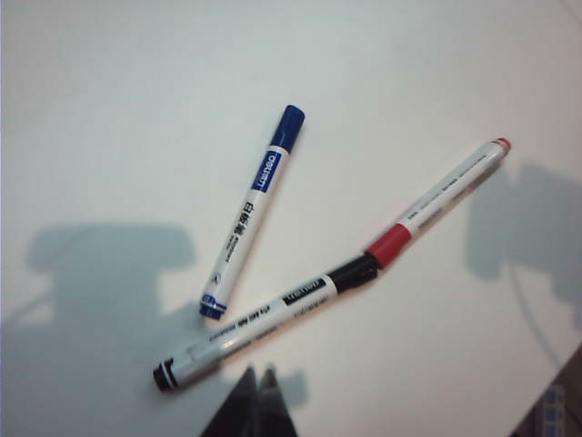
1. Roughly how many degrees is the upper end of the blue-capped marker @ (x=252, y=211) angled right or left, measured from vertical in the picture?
Right by 23 degrees
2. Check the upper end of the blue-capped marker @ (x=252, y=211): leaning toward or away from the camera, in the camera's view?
Away
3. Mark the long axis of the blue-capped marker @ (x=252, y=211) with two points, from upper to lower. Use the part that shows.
(x=297, y=108) and (x=206, y=316)
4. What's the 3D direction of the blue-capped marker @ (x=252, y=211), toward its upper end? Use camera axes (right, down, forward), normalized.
x=0.37, y=-0.90, z=0.24
